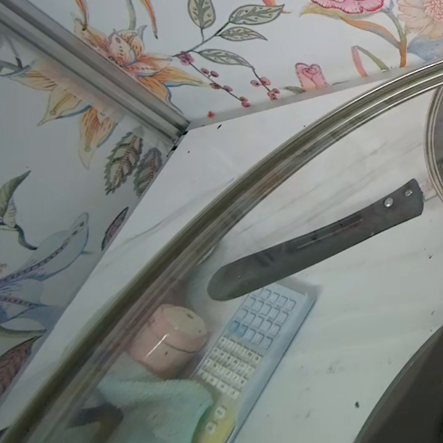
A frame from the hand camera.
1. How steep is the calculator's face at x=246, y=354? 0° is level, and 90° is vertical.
1°.
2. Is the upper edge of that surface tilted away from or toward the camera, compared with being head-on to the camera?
Away.
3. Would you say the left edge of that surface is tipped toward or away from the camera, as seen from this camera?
Away.
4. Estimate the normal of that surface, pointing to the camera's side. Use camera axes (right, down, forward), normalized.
[-0.68, -0.49, -0.54]
